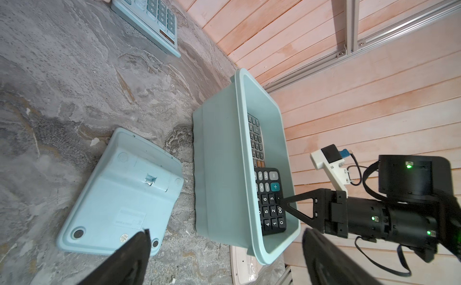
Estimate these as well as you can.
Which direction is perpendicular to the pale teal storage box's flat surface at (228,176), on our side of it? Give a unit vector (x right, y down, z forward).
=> (-0.70, -0.15, -0.70)
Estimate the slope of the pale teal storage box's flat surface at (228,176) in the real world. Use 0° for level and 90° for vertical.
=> 81°
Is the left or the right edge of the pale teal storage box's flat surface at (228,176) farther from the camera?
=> the left edge
